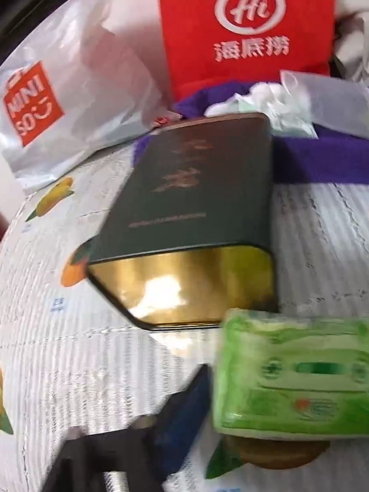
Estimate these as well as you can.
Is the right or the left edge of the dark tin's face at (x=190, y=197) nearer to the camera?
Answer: right
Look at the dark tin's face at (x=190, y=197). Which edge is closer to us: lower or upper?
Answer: lower
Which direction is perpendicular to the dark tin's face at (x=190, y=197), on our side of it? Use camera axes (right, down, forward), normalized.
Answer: [-0.30, -0.64, -0.70]
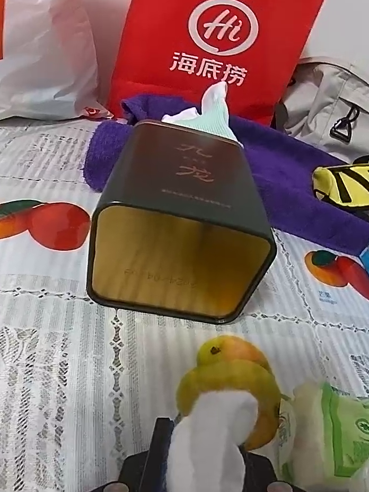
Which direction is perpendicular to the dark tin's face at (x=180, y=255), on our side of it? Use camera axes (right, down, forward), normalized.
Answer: [0.01, 0.62, -0.78]
